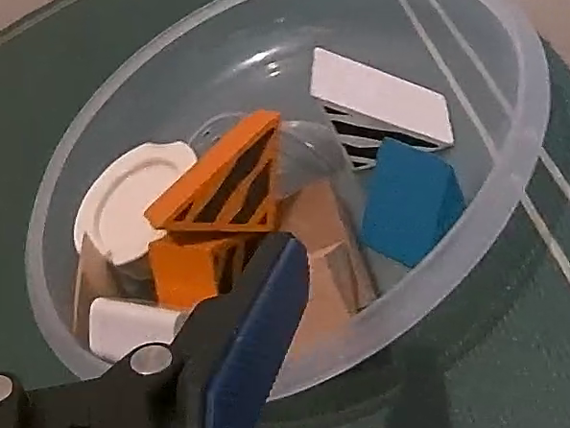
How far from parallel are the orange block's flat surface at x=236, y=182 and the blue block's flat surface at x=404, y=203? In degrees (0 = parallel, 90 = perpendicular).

63°

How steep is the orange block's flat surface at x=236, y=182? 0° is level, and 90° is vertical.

69°

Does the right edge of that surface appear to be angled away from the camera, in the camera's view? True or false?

true

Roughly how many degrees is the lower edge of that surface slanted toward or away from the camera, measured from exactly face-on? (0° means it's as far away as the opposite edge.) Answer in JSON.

{"direction": "away", "degrees": 5}

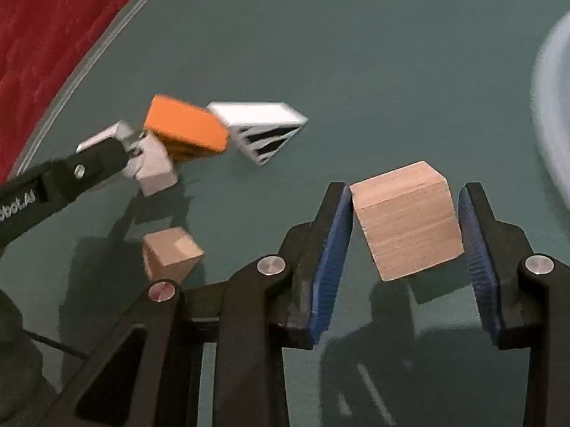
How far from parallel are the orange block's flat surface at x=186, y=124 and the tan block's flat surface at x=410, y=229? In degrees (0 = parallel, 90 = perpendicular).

53°

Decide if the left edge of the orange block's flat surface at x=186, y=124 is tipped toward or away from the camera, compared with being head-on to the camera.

toward

